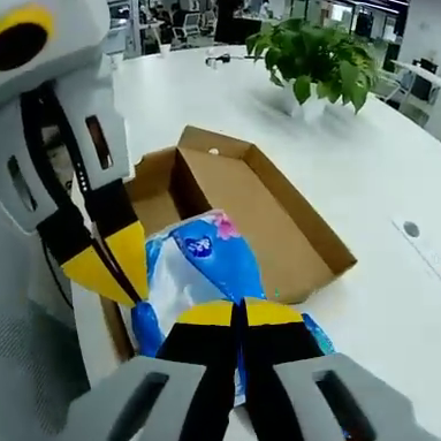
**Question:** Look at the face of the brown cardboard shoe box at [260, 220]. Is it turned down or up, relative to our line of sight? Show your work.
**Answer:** Normal (right, down, forward): (0.44, -0.70, -0.56)
Result: Up

